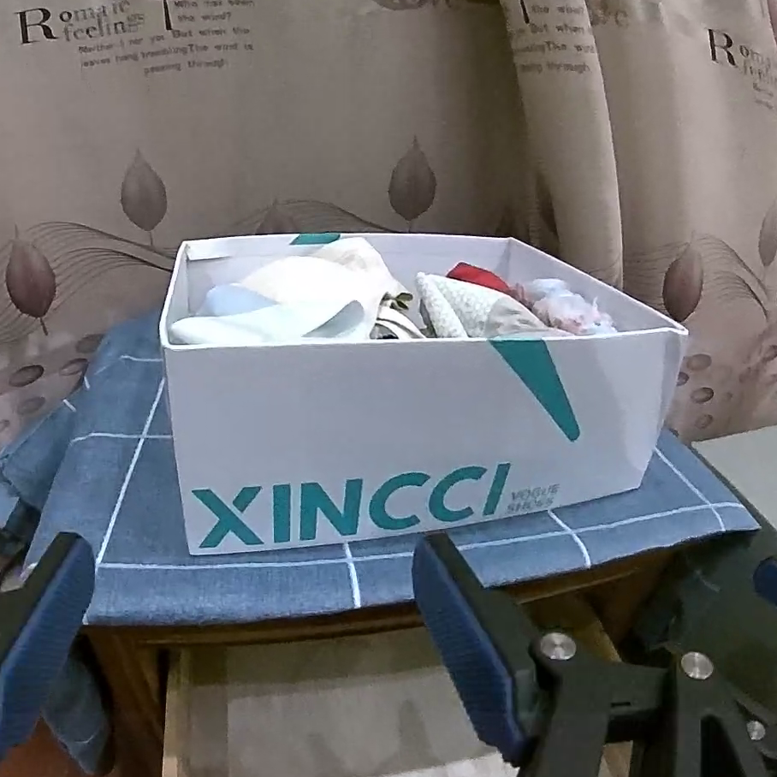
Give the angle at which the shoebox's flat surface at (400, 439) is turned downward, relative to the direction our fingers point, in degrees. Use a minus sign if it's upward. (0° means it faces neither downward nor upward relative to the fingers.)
15
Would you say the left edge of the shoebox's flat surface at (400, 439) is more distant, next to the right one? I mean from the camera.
no
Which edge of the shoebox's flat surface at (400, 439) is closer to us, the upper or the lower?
upper
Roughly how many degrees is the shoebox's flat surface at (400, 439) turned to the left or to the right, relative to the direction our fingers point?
right by 3 degrees
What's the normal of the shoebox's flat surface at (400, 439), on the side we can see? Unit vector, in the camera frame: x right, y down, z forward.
[0.28, 0.50, -0.82]
